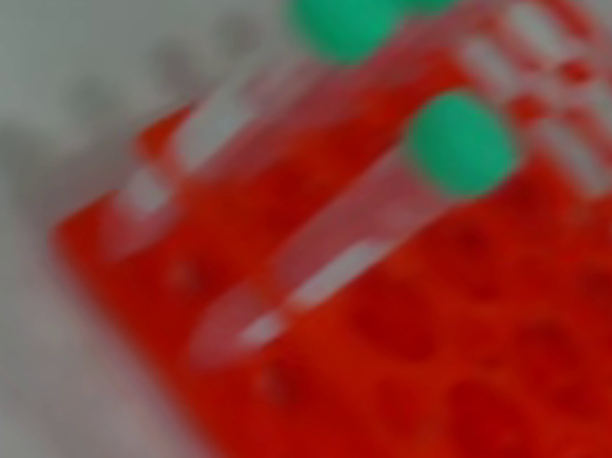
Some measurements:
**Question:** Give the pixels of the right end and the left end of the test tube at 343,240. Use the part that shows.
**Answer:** 498,113 and 193,364

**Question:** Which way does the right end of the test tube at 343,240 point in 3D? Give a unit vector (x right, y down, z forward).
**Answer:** [0.56, -0.50, -0.66]

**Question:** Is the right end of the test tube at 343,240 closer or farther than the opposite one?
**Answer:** closer

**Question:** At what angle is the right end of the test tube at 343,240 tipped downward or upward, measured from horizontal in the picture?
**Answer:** 40° up

